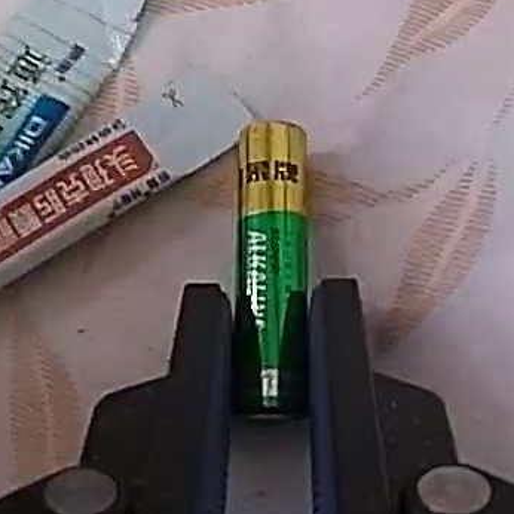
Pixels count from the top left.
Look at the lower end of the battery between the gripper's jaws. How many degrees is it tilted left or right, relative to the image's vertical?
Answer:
0 degrees
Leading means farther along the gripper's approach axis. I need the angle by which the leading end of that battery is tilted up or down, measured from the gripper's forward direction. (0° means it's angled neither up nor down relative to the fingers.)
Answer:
up by 42 degrees
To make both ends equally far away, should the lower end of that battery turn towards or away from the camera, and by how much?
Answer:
turn it away from the camera by 23 degrees
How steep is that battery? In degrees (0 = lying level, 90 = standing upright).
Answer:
4 degrees
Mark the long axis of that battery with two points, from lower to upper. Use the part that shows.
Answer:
(272, 418) and (271, 121)
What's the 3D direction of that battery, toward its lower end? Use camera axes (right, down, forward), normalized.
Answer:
(0.00, 0.92, -0.39)
